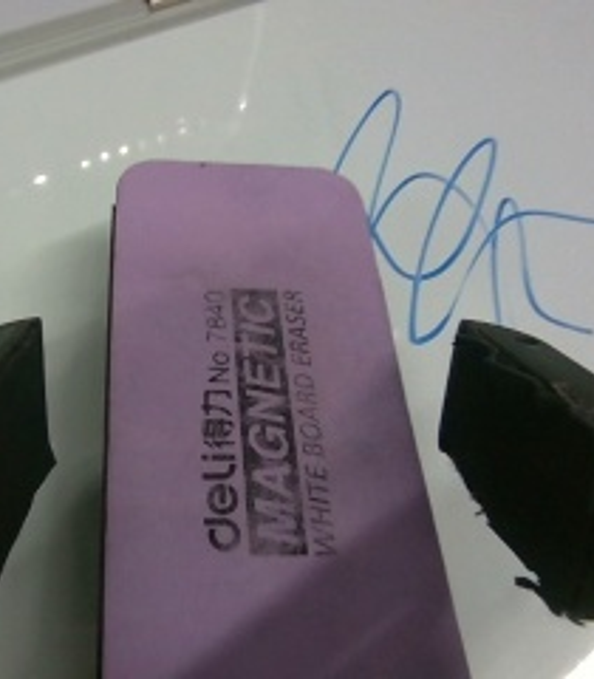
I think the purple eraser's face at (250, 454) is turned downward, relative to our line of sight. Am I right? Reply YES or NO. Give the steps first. Normal (right, down, forward): x=0.21, y=-0.50, z=-0.84
Result: NO
